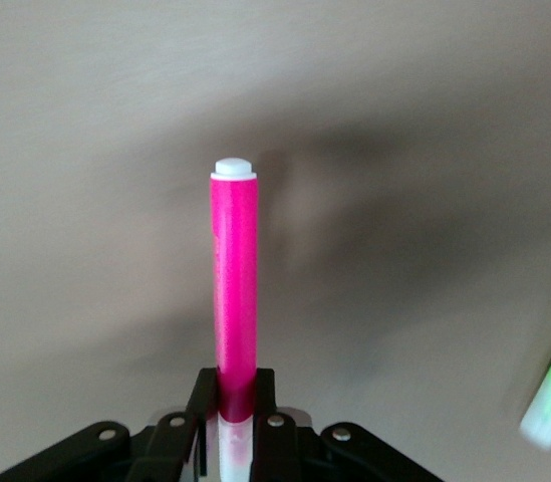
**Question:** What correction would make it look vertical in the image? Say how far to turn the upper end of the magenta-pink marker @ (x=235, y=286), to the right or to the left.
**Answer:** turn it 1 degree right

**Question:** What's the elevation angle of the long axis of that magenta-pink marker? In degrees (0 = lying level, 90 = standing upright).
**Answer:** 5 degrees

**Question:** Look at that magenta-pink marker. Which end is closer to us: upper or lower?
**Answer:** upper

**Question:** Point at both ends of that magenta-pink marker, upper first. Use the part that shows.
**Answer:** (x=234, y=159) and (x=237, y=421)

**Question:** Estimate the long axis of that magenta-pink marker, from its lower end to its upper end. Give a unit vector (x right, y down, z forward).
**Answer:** [0.02, -0.95, -0.30]

